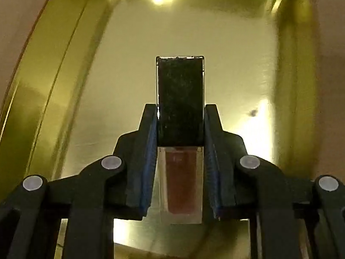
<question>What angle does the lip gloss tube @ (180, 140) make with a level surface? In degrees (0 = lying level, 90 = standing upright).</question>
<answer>22°</answer>
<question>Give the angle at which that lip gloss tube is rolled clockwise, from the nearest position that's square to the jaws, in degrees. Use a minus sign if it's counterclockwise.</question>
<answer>-2</answer>
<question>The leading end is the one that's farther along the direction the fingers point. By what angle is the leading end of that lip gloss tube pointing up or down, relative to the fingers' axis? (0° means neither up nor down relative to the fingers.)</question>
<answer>up by 70°</answer>
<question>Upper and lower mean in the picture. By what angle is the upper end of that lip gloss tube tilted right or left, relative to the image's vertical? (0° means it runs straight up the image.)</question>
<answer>left by 2°</answer>
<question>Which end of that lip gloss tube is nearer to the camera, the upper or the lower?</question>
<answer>upper</answer>
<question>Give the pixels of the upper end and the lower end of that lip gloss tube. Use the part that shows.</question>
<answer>(177, 57) and (183, 223)</answer>
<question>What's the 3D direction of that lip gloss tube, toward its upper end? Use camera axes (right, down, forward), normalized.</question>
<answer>x=-0.03, y=-0.97, z=-0.23</answer>
